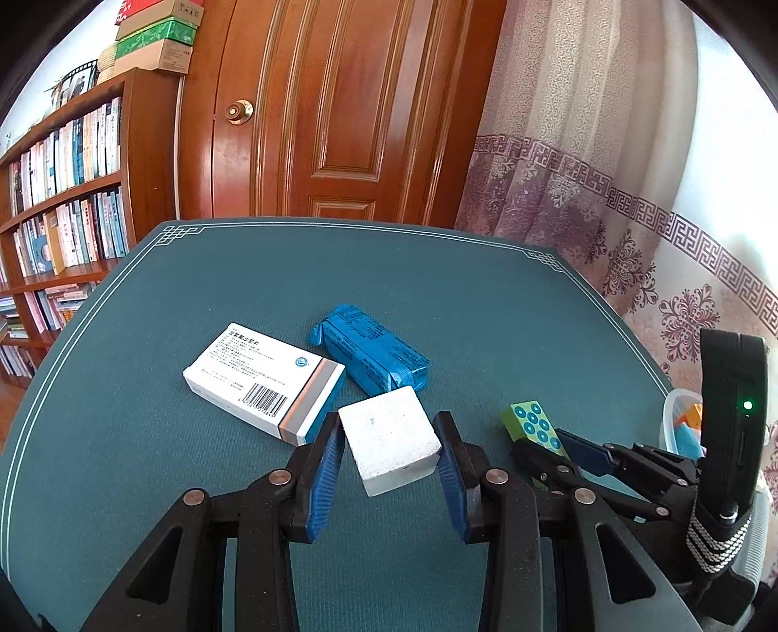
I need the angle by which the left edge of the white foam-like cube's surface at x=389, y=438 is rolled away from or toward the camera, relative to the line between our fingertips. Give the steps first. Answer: Normal (right, down, forward): (0.00, -0.71, -0.70)
Line between the fingertips: (1.00, 0.01, 0.01)
Result: 0°
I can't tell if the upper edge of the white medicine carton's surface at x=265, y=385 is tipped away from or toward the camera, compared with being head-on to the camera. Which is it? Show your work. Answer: Normal (right, down, forward): (0.17, -0.78, -0.61)
Result: away
